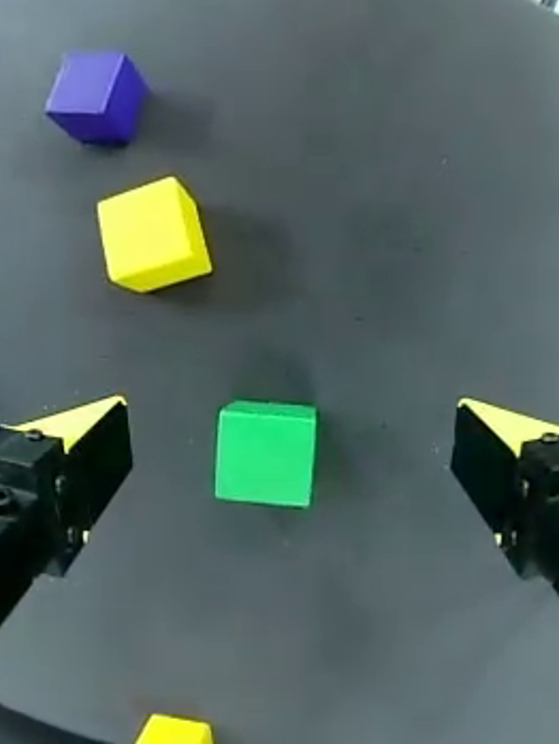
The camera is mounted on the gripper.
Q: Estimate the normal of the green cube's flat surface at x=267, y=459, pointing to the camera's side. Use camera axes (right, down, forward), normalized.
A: [-0.09, 0.07, -0.99]
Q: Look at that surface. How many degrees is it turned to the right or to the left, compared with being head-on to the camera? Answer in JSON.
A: {"direction": "left", "degrees": 7}
